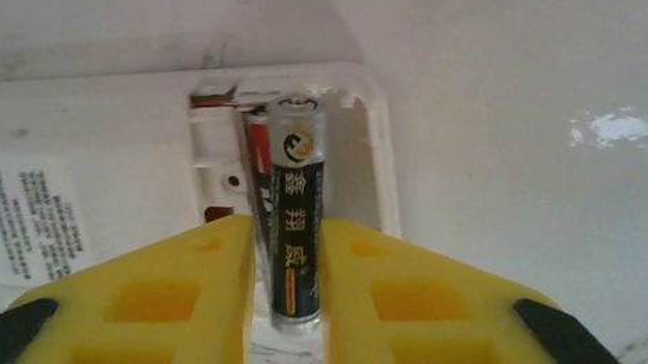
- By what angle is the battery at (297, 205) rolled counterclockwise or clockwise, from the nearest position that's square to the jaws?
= clockwise by 2°
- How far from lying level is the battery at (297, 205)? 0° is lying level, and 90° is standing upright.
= 3°
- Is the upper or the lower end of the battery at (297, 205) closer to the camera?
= the upper end
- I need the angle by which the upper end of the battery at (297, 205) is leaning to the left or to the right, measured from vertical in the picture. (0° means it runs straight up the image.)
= to the right by 2°
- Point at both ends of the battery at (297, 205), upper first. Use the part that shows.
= (302, 96) and (292, 326)
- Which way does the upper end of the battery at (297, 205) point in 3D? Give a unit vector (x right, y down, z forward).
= [0.06, -0.88, -0.47]
